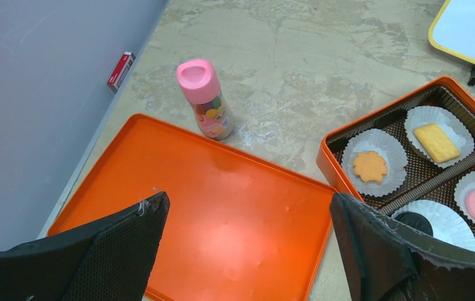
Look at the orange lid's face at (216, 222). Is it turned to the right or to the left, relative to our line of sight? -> Left.
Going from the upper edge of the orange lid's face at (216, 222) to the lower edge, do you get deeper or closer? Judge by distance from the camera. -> Closer.
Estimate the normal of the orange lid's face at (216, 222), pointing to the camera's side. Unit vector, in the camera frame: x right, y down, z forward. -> [-0.16, -0.41, -0.90]
